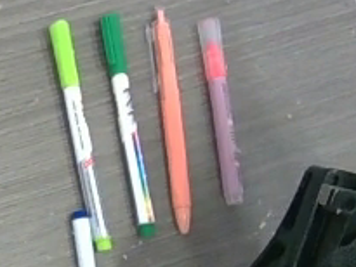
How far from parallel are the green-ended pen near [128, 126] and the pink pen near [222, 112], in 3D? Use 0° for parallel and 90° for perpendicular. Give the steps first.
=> Ends: upper [108, 14]; lower [148, 236]
Axis, lower to upper (right, down, forward): [-0.19, -0.96, 0.21]
Other ends: upper [207, 18]; lower [235, 204]
Other axis, lower to upper: [-0.14, -0.96, 0.25]
Result: 4 deg
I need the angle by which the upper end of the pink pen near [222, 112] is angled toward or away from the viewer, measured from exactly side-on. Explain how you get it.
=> Ends: upper [207, 18]; lower [235, 204]
Axis, lower to upper (right, down, forward): [-0.14, -0.96, 0.25]
Result: Away from the viewer by 16 deg
